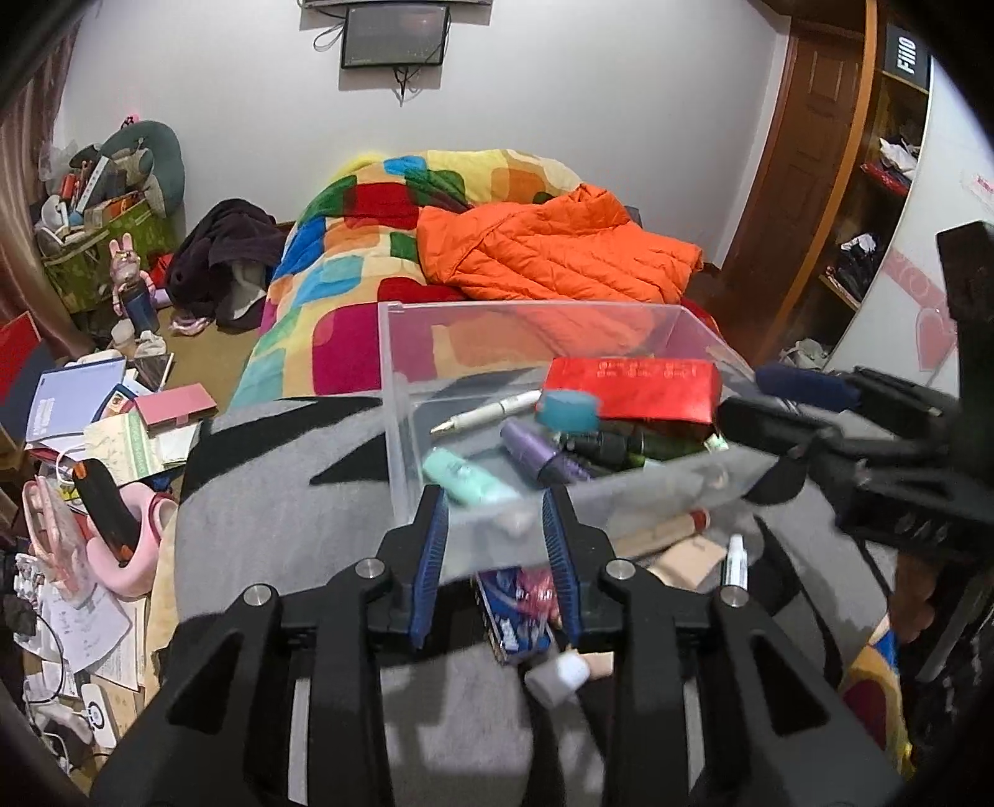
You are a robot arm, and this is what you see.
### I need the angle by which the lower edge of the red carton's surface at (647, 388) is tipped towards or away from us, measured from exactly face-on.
41° towards

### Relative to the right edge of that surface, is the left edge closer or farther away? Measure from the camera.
Farther away

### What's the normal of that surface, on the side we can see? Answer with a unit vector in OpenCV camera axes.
(-0.41, -0.62, -0.67)

